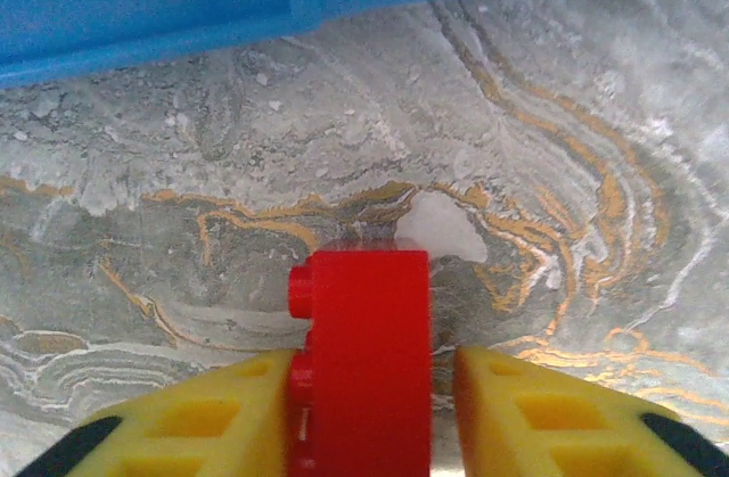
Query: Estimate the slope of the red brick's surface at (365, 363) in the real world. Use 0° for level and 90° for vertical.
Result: 4 degrees
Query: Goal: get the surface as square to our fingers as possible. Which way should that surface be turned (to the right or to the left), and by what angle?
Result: 0 degrees
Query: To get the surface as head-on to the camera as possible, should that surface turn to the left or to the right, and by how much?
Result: Turn it 2 degrees right
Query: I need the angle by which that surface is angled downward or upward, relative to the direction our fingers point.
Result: 30 degrees up
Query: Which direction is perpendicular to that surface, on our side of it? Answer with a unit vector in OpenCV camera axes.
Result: (-0.03, 0.00, -1.00)
